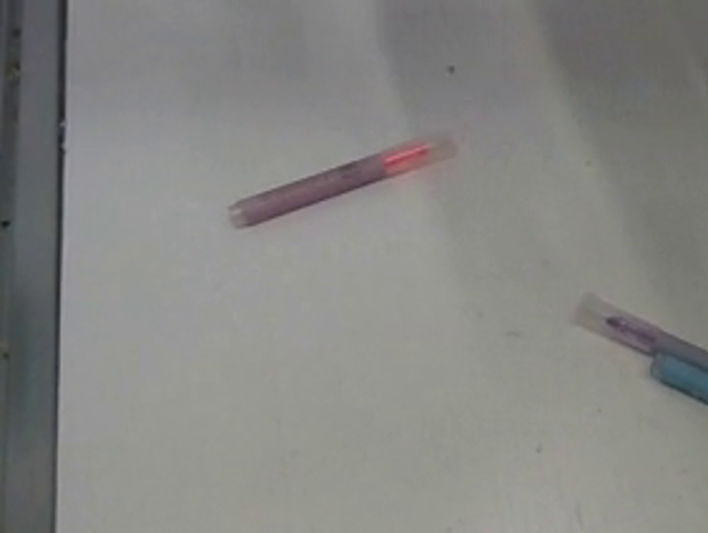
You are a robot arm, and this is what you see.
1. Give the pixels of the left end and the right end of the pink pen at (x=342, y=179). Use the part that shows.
(x=230, y=217) and (x=452, y=142)
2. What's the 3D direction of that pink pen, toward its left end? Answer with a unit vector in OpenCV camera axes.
x=-0.90, y=0.34, z=-0.27
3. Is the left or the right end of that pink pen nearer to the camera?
left
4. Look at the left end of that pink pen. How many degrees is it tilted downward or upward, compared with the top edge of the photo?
down by 19°
